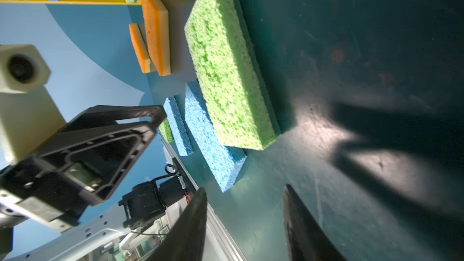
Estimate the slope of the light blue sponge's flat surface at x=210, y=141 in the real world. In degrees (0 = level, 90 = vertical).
1°
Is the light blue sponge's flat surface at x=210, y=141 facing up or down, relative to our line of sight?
down
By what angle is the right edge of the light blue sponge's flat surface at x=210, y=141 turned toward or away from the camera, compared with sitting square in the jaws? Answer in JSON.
{"direction": "toward", "degrees": 53}
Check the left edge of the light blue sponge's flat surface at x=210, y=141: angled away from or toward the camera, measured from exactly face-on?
away
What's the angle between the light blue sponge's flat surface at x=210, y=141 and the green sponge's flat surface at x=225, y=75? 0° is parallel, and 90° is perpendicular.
2°
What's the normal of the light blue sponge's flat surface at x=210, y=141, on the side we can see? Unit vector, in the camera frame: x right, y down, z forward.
(-0.82, 0.34, -0.47)
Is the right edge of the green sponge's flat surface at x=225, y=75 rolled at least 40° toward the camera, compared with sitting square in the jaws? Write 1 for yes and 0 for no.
1
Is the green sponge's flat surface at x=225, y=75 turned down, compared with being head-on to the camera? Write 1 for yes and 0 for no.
1
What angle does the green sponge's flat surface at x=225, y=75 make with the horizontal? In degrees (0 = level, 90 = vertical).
1°
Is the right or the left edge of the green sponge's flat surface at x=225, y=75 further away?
left
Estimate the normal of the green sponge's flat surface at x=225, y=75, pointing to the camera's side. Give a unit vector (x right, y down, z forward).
(-0.81, 0.36, -0.46)
